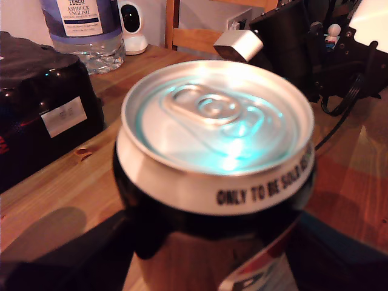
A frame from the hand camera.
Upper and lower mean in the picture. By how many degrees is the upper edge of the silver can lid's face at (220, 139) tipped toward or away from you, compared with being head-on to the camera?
away by 48 deg
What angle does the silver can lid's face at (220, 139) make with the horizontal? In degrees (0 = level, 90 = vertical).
4 deg
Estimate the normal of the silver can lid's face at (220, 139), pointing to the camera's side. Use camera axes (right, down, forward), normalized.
[-0.02, -0.72, -0.69]
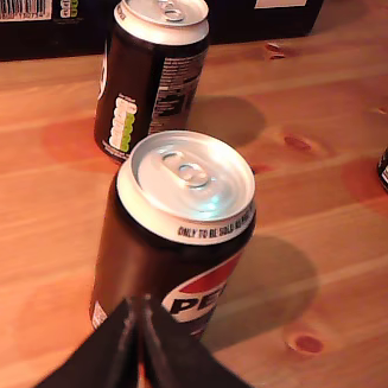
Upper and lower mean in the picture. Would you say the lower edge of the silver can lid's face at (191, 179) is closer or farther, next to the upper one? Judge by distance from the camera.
closer
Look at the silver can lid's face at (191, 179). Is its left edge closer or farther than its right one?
closer
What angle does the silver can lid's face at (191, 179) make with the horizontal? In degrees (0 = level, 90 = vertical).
4 deg
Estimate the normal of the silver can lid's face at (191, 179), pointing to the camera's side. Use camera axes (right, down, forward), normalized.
[0.20, -0.65, -0.73]
